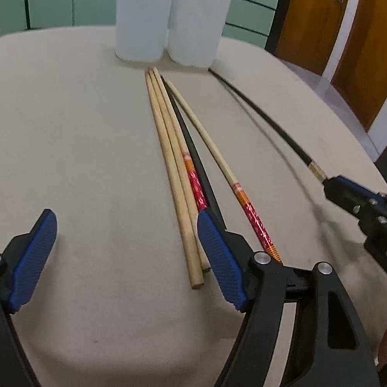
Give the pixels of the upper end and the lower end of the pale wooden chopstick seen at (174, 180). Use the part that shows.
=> (145, 73) and (197, 288)
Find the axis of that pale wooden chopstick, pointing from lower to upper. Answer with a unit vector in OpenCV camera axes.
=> (-0.24, -0.83, 0.51)
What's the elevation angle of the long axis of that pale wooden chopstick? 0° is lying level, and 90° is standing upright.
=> 0°
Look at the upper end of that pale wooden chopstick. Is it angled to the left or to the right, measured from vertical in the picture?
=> to the left
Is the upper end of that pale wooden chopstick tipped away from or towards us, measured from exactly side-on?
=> away from us
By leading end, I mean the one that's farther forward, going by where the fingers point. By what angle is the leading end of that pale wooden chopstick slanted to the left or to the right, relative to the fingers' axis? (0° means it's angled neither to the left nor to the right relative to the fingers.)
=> 4° to the left
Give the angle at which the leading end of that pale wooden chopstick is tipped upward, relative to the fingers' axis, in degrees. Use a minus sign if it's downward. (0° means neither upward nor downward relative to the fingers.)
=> 30
